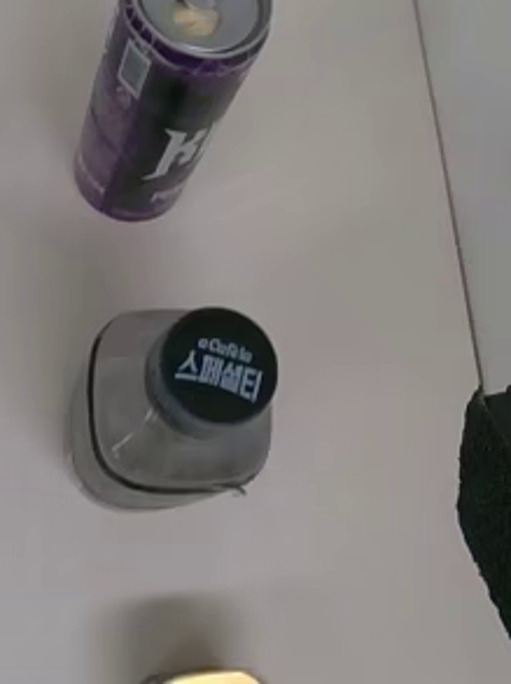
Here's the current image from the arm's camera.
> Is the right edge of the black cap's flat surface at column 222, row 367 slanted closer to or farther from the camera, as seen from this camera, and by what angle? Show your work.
Normal (right, down, forward): [0.30, -0.26, -0.92]
Result: 16° farther.
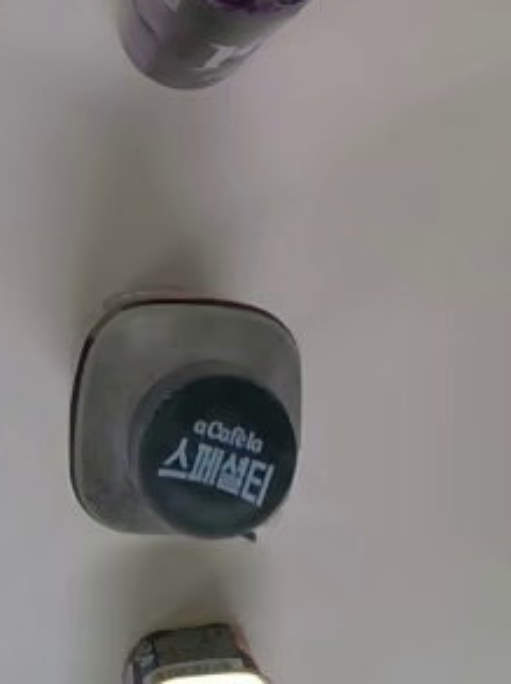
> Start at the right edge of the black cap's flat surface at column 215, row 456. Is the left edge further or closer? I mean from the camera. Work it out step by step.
Normal (right, down, forward): [0.20, 0.11, -0.97]
Result: Closer.
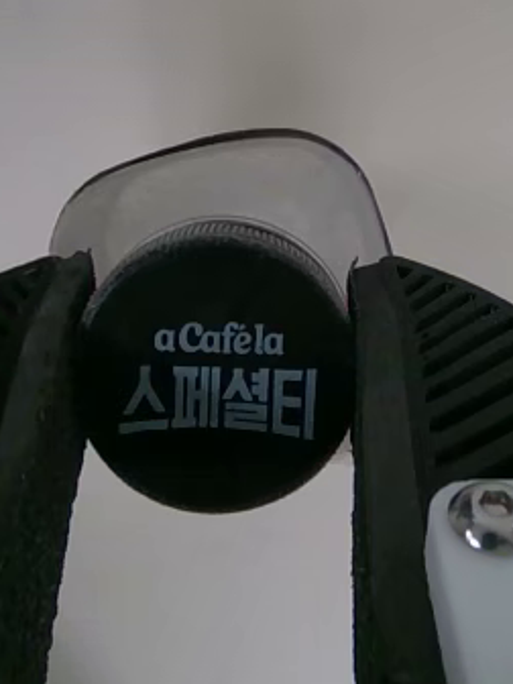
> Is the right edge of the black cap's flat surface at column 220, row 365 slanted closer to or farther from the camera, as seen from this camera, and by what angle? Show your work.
Normal (right, down, forward): [-0.06, 0.17, -0.98]
Result: 6° closer.
